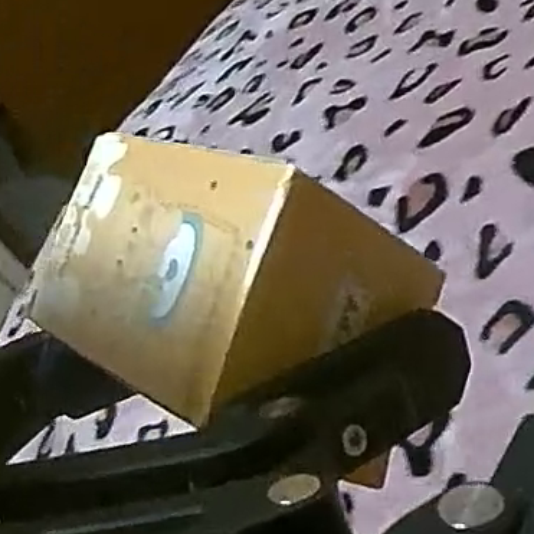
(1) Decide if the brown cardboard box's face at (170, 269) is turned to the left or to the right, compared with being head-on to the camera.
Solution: Left.
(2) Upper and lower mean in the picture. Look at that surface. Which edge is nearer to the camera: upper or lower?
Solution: Lower.
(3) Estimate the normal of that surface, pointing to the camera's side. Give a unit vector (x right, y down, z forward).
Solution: [-0.72, -0.35, -0.61]
